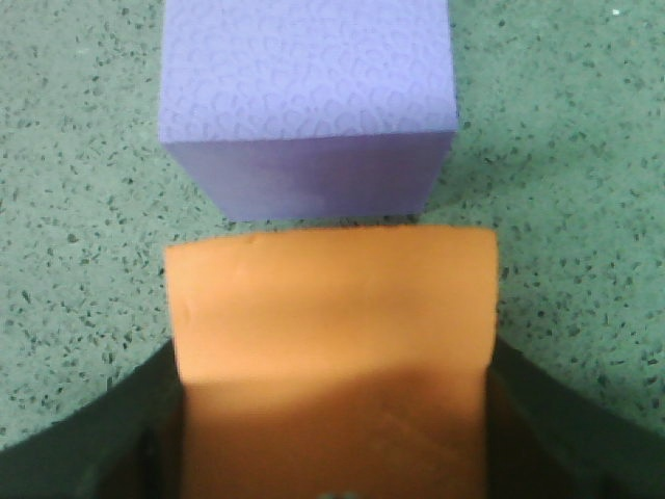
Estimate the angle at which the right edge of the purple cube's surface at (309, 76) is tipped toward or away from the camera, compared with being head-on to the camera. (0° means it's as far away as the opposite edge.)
toward by 7°
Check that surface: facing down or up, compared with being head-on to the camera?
up
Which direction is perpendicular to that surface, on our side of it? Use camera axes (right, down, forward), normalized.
(-0.06, -0.21, -0.98)
